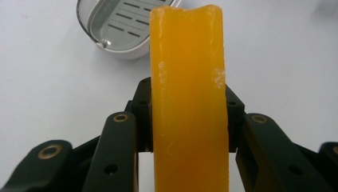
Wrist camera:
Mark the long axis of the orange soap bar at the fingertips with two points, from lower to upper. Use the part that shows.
[194, 191] and [184, 4]
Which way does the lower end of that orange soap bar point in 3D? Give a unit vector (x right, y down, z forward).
(0.05, 1.00, -0.02)
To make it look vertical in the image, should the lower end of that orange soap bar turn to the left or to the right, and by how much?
turn it 3° left
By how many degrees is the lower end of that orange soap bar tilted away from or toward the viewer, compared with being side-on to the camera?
1° toward
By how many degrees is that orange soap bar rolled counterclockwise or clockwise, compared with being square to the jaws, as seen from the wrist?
3° CCW
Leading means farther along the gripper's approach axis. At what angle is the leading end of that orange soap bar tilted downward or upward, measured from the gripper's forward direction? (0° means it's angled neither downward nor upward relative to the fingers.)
71° up
